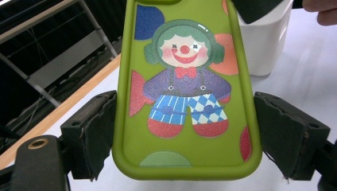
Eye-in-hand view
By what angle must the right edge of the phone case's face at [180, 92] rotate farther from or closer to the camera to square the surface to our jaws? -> Turn it 1° closer to the camera.
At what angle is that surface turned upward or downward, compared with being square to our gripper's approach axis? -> 37° upward.
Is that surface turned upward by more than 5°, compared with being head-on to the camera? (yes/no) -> Yes.
